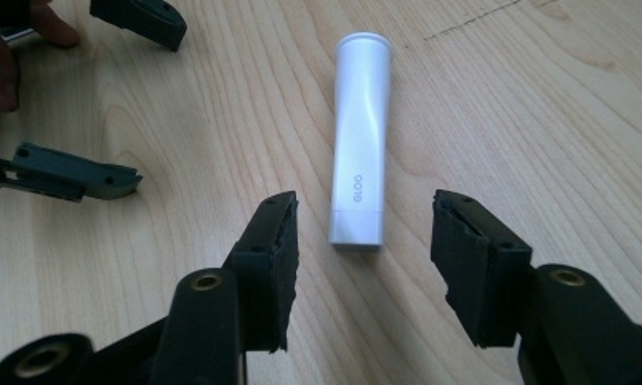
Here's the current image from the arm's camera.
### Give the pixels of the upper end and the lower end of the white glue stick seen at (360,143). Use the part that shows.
(366,32) and (355,245)

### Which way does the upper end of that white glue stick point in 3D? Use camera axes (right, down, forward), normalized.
x=0.08, y=-0.95, z=0.31

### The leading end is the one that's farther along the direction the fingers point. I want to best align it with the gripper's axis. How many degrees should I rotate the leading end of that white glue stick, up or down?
Turn it down by 54°.

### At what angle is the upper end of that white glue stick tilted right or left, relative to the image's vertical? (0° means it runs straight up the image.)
Right by 3°.

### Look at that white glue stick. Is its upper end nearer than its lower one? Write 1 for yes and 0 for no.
0

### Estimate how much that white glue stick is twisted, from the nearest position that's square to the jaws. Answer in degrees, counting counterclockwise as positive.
-5

